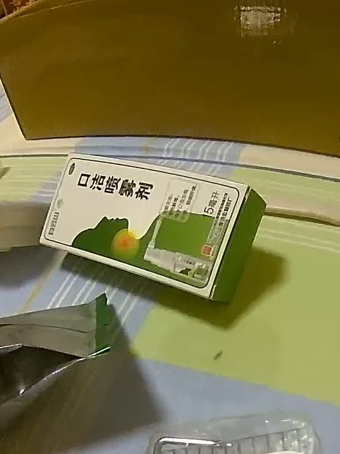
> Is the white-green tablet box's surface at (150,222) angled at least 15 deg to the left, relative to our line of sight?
yes
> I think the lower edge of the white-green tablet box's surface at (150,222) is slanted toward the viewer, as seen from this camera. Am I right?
yes
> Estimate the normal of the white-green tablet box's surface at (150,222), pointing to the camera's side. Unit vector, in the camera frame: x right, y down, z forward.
[-0.34, -0.29, -0.90]
